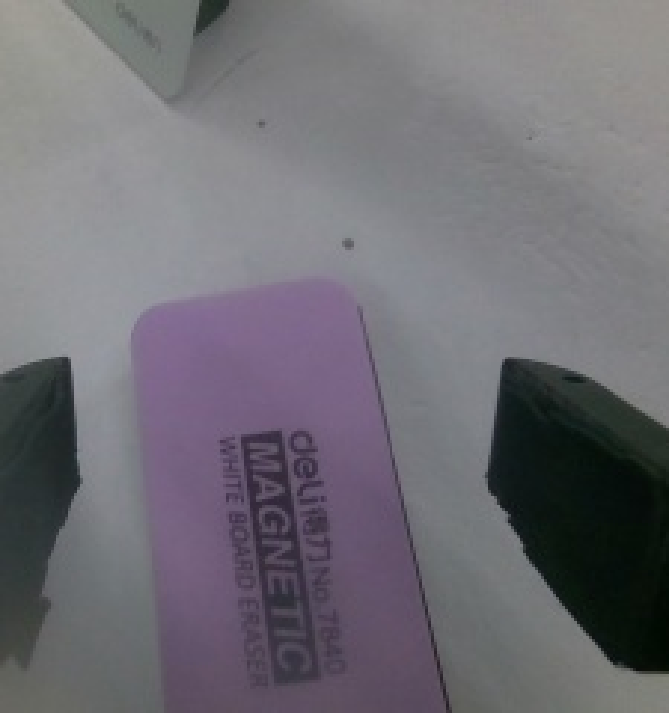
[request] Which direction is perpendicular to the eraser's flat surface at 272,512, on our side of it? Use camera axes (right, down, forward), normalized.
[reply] (0.05, -0.32, -0.95)
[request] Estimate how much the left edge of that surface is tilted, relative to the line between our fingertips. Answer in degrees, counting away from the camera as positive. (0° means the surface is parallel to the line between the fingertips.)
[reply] 7
